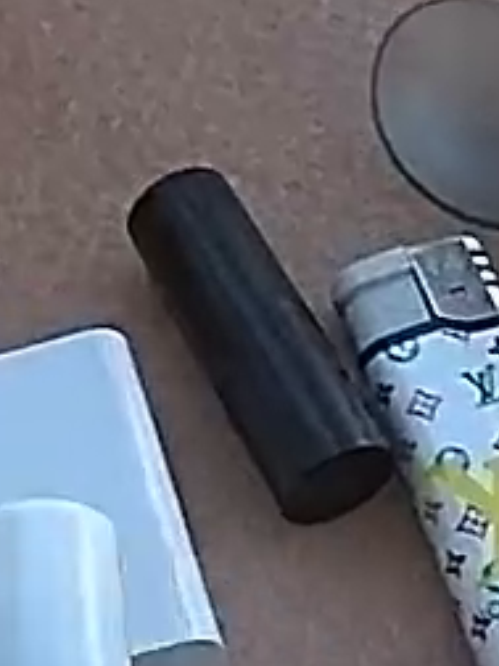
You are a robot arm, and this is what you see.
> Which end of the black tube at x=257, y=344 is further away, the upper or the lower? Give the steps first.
Ends: lower x=349, y=514; upper x=163, y=175
Axis, upper to lower (right, down, forward): (0.41, 0.75, -0.51)
Result: The upper end
